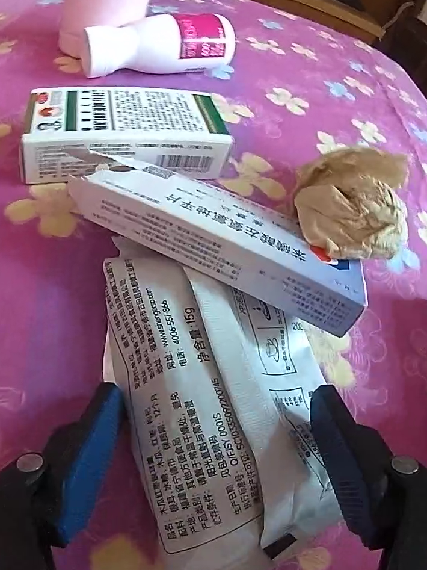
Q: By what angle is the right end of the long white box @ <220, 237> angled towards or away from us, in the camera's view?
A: 6° towards.
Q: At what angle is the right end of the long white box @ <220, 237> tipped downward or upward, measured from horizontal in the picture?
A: 26° down.
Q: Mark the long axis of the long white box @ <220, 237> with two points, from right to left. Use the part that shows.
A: <363, 313> and <74, 169>
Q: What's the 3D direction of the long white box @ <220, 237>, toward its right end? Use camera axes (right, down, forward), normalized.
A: (0.89, 0.45, -0.04)
